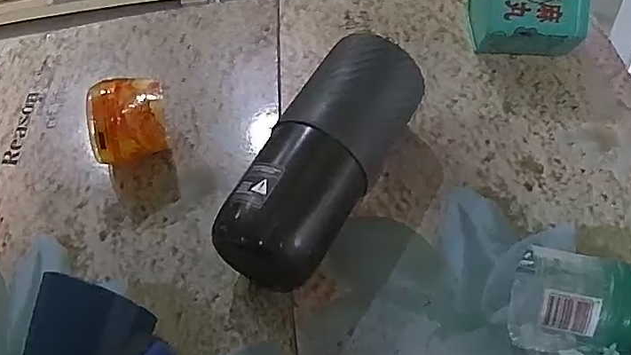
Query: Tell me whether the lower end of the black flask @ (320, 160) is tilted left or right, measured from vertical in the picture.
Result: Left
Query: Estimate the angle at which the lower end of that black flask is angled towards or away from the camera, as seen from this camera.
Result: 29° towards
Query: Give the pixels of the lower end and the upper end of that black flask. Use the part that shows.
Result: (245, 276) and (397, 46)
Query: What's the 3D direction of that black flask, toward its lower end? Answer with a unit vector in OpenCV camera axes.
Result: x=-0.49, y=0.76, z=-0.42
